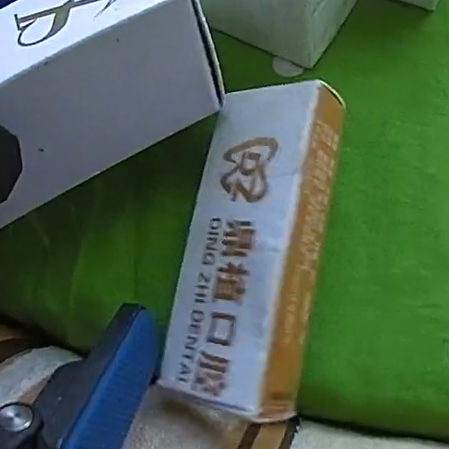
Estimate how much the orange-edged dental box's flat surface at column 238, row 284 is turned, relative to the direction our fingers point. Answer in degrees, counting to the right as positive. -18
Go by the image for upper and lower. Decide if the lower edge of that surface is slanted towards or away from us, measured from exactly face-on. Towards us.
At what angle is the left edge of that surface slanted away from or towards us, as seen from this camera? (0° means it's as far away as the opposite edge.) Away from us by 22 deg.
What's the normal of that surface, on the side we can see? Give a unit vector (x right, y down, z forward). [-0.39, -0.24, -0.89]
